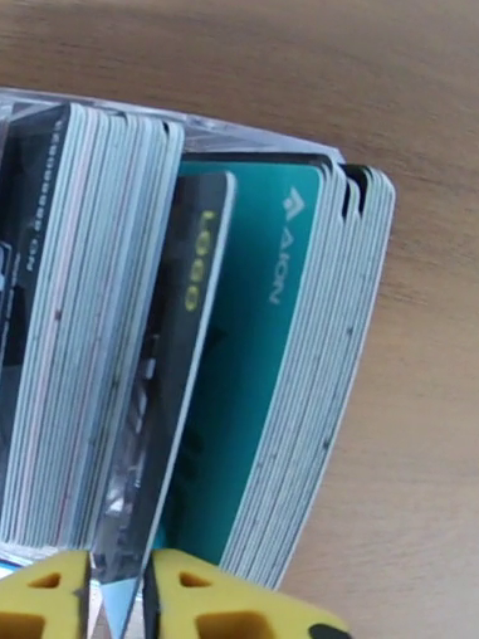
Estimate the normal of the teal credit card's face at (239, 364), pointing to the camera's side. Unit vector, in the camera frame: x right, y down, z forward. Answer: x=-0.73, y=-0.07, z=-0.68
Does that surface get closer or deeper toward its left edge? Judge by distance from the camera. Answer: deeper
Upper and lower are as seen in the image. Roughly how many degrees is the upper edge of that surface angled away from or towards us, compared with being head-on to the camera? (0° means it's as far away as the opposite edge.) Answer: away from us by 1°
